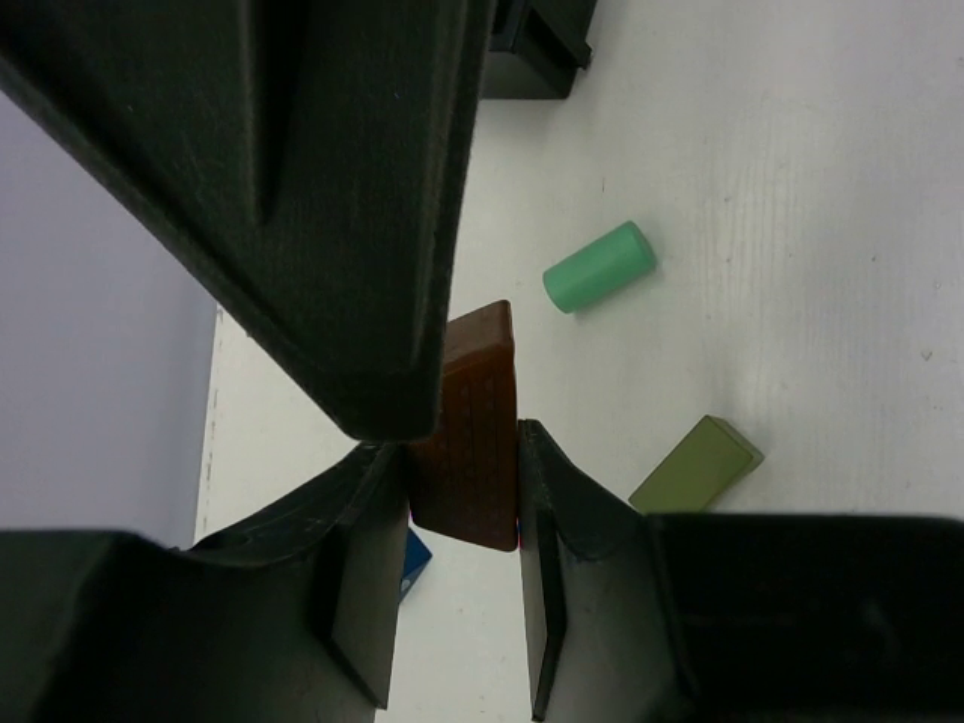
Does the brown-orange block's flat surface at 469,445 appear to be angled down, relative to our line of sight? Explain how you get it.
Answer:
Normal (right, down, forward): (0.01, 0.36, -0.93)
Result: Yes.
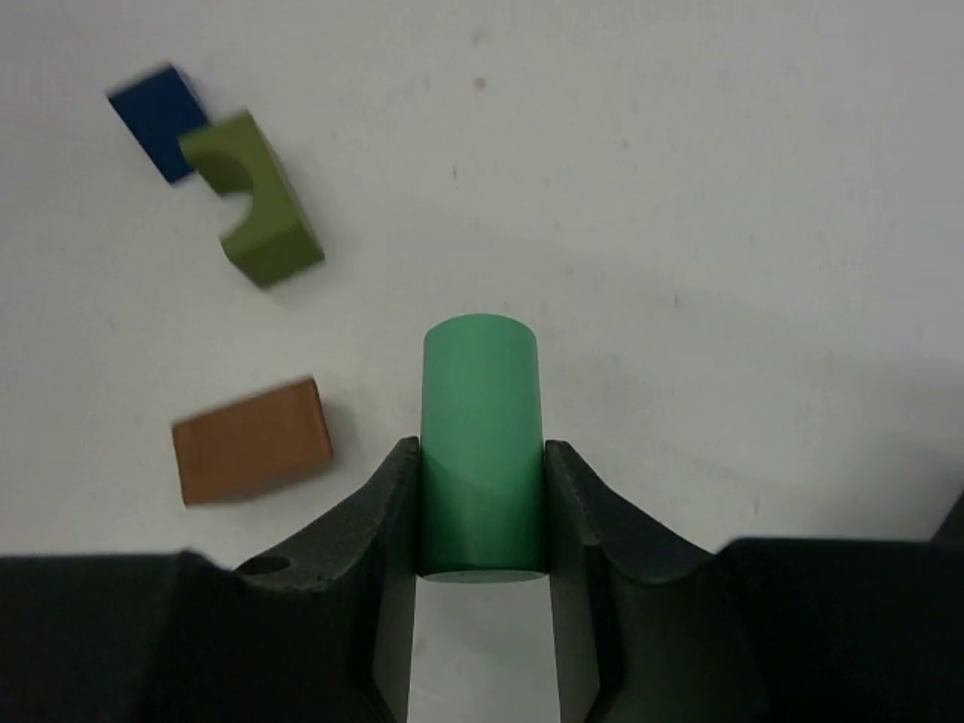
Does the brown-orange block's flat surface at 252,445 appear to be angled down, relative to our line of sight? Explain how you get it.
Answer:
Normal (right, down, forward): (-0.09, -0.26, -0.96)
Result: No.
